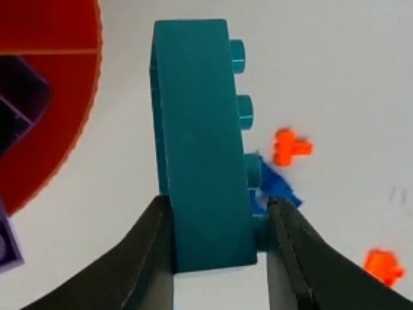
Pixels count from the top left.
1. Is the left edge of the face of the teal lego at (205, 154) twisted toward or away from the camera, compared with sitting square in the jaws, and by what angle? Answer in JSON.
{"direction": "toward", "degrees": 6}
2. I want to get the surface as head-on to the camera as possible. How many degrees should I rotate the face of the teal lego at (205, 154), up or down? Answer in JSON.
{"turn": "down", "degrees": 14}
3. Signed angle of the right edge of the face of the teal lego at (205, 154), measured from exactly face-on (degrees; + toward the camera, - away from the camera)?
-4
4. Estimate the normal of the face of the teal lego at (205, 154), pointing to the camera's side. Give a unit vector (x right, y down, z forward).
(0.07, -0.25, -0.97)
